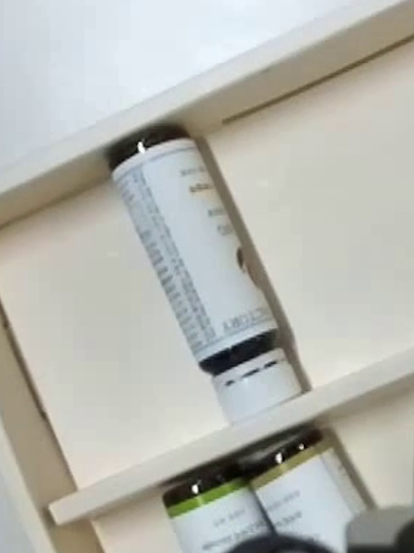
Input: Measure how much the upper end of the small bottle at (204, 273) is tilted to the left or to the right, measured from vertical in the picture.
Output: 24 degrees left
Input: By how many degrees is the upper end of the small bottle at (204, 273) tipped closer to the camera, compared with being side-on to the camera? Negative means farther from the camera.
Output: -8
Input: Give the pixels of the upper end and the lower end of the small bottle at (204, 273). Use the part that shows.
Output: (140, 132) and (265, 409)
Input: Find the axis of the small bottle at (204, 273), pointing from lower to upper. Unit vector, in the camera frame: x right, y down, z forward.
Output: x=-0.40, y=-0.91, z=0.13
